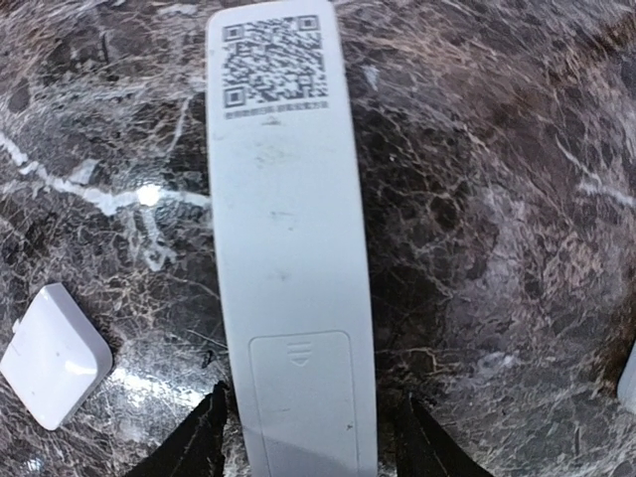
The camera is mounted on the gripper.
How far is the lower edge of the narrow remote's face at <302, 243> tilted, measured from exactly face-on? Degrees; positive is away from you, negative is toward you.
1
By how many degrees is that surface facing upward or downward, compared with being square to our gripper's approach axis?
Up by 25 degrees
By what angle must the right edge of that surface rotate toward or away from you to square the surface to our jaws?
Turn it away from me by 3 degrees
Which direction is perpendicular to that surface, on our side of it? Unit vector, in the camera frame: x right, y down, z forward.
[-0.03, 0.01, -1.00]
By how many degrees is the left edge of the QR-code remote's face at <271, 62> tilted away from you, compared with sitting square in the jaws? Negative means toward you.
2
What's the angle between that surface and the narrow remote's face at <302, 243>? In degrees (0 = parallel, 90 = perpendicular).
1 degree
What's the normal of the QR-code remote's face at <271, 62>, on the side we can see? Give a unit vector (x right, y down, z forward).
[-0.02, 0.00, -1.00]
